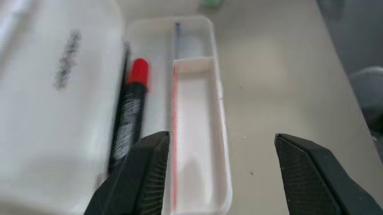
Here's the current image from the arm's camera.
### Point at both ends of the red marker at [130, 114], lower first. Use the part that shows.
[117, 171] and [143, 59]

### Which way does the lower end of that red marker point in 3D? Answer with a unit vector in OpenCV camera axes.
(-0.07, 0.82, -0.57)

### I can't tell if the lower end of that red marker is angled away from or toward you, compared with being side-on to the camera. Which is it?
toward me

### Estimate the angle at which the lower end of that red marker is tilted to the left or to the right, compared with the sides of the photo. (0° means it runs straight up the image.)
to the left by 13°

